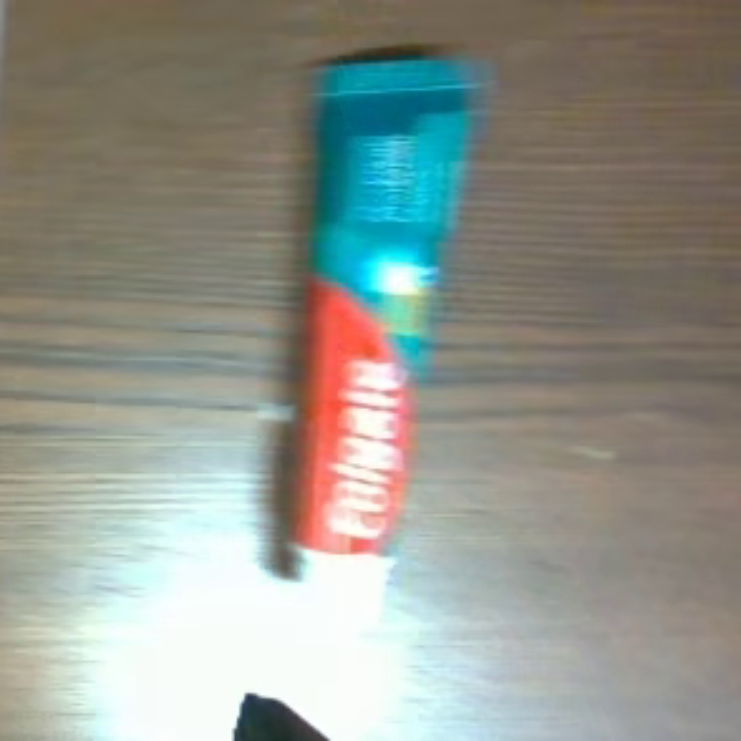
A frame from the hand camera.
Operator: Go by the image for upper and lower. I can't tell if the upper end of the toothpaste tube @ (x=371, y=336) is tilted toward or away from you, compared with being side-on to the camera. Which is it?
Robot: toward
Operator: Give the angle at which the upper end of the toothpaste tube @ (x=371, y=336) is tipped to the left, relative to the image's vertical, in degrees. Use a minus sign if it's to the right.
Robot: -7
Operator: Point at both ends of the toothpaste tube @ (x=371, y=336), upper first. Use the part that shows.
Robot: (x=404, y=57) and (x=338, y=589)
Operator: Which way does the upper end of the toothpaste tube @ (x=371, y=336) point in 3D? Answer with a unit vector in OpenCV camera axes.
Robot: [0.09, -0.98, -0.17]
